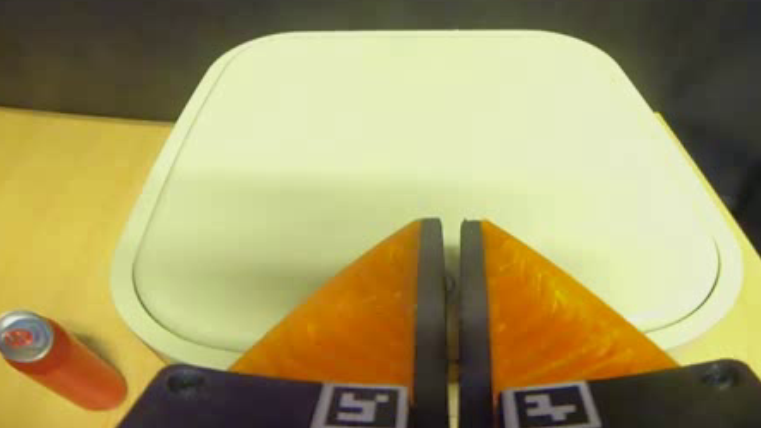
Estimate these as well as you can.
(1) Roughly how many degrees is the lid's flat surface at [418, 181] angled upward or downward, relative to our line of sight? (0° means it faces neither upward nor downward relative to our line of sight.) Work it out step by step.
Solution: Normal (right, down, forward): (-0.03, -0.66, -0.75)
Result: 45° upward.
